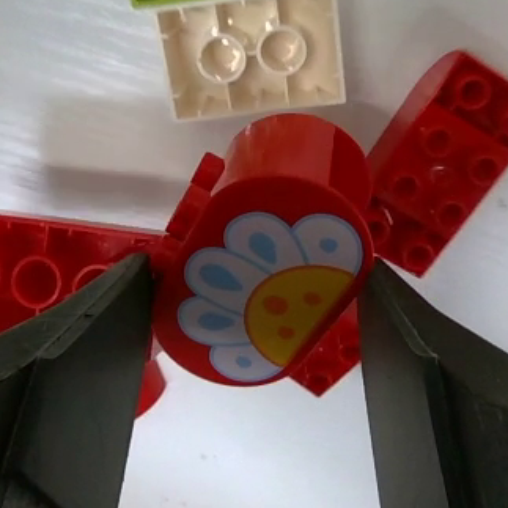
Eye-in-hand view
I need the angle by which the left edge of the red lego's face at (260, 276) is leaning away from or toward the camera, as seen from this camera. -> Away from the camera by 5 deg
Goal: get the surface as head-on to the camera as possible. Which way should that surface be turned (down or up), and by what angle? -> Turn it up by 38 deg
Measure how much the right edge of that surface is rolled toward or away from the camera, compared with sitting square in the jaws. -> Toward the camera by 2 deg
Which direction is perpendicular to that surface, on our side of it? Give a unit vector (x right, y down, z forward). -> x=-0.08, y=0.58, z=-0.81
